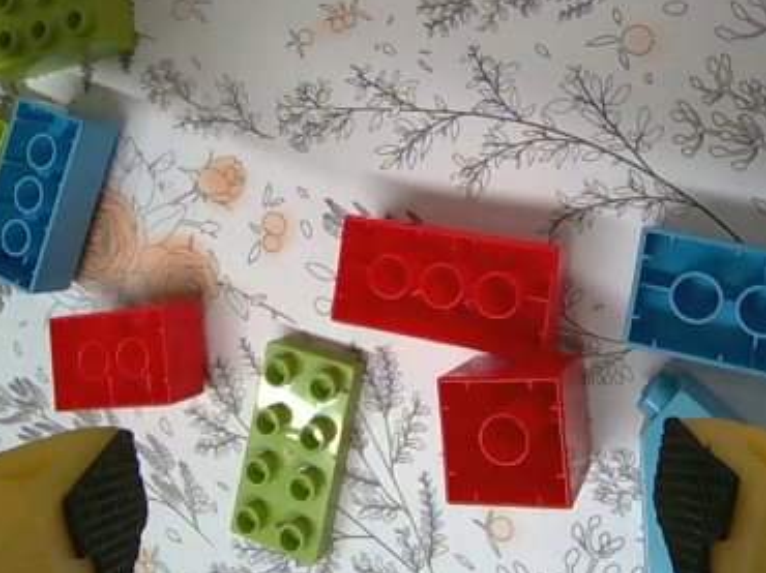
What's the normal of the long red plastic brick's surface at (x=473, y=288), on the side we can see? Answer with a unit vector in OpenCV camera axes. x=-0.39, y=0.08, z=-0.92
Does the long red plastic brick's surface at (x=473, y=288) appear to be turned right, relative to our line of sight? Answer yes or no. no
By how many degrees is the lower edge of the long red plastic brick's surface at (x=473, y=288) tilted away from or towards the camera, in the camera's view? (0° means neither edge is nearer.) away by 5°
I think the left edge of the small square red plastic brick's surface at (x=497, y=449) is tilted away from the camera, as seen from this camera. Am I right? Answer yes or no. yes
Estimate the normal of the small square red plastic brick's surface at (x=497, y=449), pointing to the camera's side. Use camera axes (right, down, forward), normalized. x=-0.30, y=-0.01, z=-0.95
